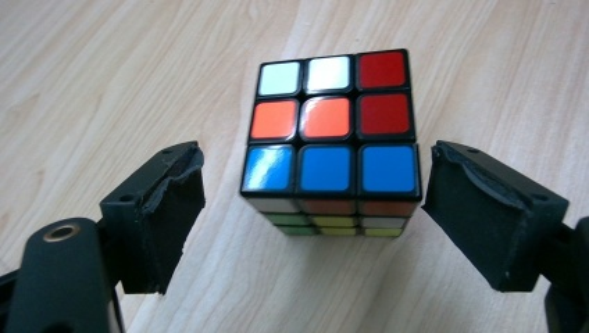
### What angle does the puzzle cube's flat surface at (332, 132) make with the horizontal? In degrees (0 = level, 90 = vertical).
1°

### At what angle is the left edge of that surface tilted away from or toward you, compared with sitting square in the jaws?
12° away

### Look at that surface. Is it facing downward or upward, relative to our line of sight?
up

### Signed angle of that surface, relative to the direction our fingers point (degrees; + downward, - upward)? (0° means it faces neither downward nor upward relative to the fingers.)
-41

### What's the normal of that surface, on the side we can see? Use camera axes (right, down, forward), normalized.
x=-0.20, y=-0.39, z=-0.90

